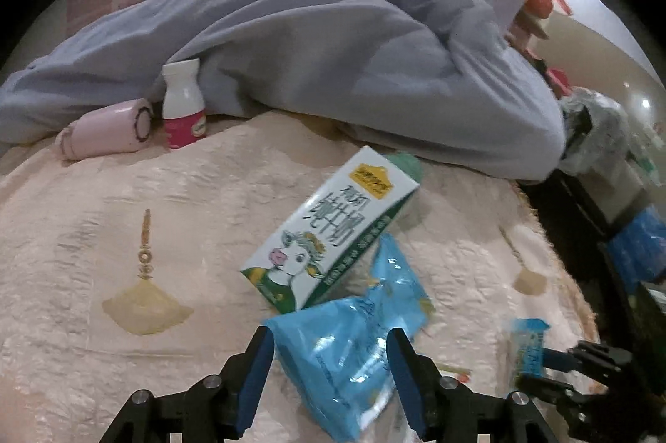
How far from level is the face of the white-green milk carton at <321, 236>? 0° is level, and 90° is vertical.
28 degrees
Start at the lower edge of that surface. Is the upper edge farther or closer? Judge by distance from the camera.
Farther
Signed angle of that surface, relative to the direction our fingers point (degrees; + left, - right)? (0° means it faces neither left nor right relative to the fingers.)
2
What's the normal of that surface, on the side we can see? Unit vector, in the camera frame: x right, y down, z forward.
[-0.01, -0.34, -0.94]
